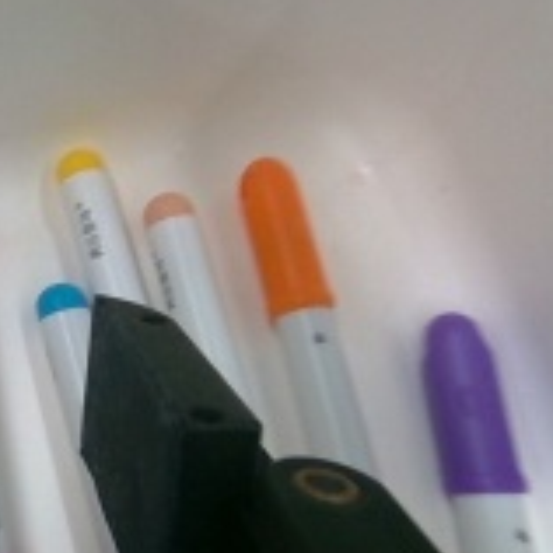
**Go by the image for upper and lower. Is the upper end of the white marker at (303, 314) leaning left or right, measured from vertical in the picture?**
left

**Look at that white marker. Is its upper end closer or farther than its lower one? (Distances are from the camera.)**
farther

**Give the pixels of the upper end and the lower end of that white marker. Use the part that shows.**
(257, 160) and (350, 477)

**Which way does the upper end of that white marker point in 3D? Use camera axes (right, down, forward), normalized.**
x=-0.25, y=-0.94, z=0.23

